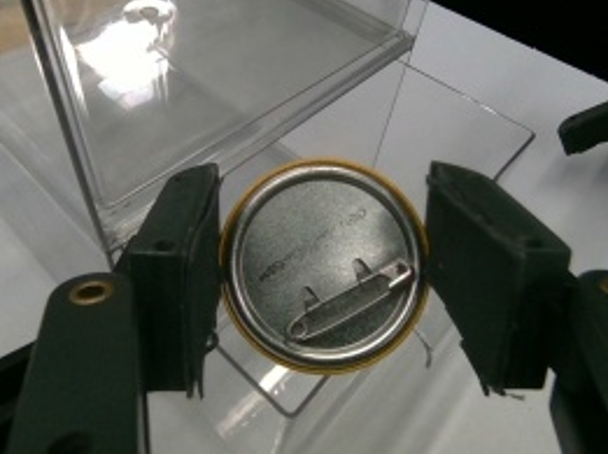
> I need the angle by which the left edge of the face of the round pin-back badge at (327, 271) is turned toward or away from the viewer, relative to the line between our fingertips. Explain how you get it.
Normal (right, down, forward): x=0.03, y=-0.12, z=-0.99
Line between the fingertips: x=1.00, y=0.00, z=0.07
Result: Away from the viewer by 2°
